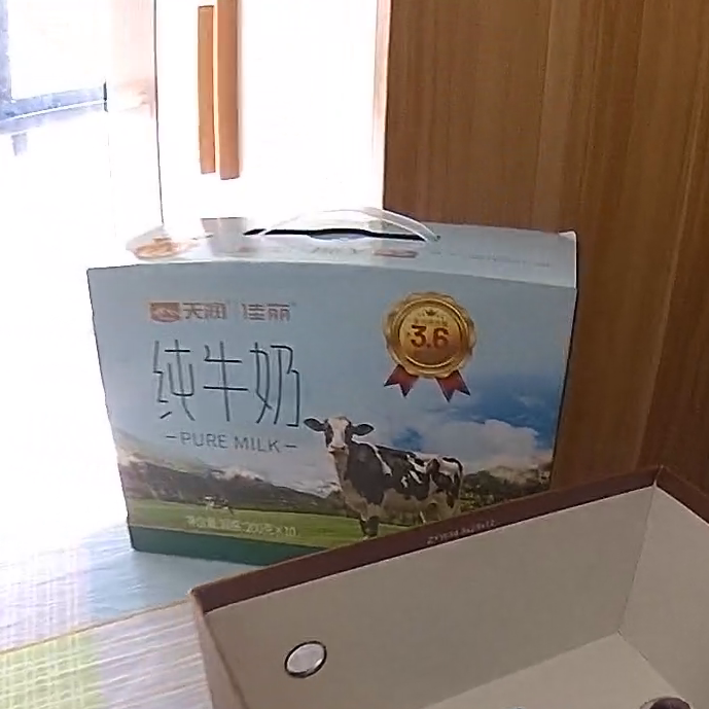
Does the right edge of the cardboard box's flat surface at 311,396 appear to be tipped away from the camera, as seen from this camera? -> nope
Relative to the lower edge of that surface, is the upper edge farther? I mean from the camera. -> nope
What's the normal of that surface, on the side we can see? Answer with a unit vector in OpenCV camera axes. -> x=-0.24, y=0.34, z=-0.91
